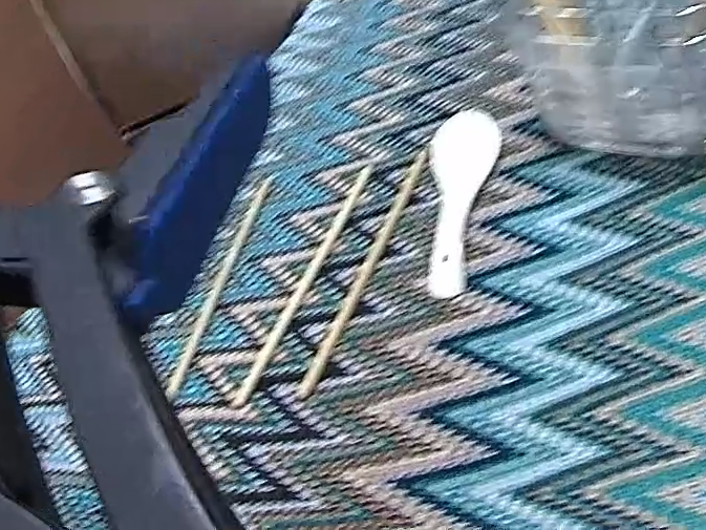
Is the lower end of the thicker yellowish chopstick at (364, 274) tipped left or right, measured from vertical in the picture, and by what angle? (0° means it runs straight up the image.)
27° left
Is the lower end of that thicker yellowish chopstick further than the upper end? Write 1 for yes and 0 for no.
0
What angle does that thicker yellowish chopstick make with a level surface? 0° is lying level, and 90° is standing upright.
0°
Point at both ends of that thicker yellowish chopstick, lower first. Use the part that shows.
(302, 397) and (427, 148)
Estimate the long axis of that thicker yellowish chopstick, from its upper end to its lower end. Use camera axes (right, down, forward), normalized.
[-0.41, 0.81, -0.43]
